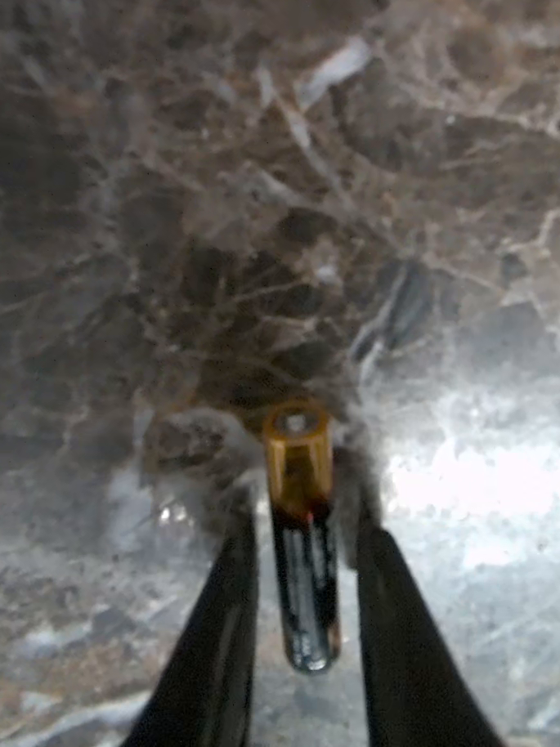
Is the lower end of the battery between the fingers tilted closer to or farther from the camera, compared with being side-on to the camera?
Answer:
Farther from the camera
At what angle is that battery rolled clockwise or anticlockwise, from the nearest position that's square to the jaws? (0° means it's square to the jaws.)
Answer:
Anticlockwise by 4°
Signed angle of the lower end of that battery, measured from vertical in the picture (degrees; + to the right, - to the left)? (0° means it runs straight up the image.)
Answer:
5
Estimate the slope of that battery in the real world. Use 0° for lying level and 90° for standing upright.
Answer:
2°
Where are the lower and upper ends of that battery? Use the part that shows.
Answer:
(314, 672) and (291, 401)
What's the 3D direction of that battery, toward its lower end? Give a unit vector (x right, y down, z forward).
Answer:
[0.09, 0.89, 0.45]
